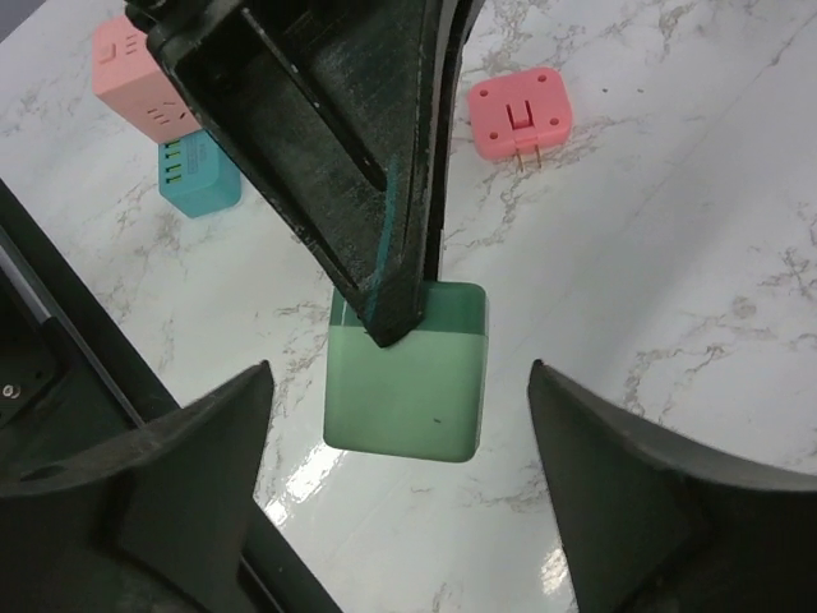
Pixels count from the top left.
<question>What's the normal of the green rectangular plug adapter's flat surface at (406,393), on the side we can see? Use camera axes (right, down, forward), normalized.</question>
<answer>(-0.18, -0.01, -0.98)</answer>
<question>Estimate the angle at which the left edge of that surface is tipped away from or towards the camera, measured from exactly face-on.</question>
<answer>away by 11°</answer>
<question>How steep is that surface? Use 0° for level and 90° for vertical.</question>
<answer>17°</answer>
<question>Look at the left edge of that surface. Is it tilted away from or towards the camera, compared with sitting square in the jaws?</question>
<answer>away</answer>
